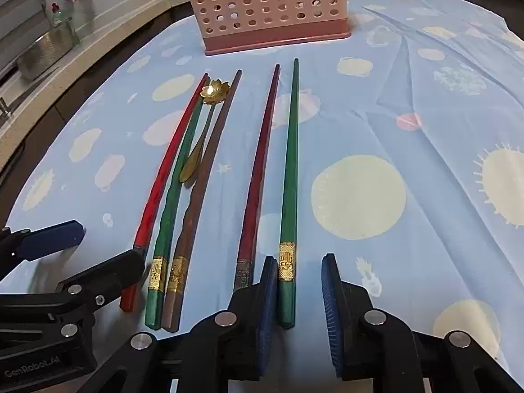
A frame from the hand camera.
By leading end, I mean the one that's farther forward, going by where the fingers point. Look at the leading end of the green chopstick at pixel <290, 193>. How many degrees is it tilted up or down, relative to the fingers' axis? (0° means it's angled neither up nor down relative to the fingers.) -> Up by 37°.
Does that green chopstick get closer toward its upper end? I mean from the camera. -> No.
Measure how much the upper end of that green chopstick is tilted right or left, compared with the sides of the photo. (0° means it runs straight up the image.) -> Right by 2°.
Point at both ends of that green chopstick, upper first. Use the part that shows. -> <296, 59> and <285, 328>
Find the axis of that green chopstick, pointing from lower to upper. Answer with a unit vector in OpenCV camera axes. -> [0.09, -0.79, 0.60]
